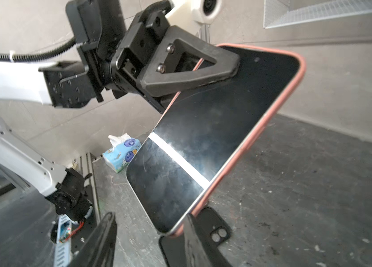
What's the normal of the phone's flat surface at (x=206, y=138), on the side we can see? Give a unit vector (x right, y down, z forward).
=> x=-0.43, y=-0.37, z=-0.83
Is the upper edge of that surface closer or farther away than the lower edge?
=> Farther away
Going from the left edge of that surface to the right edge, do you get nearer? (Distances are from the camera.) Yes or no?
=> Yes
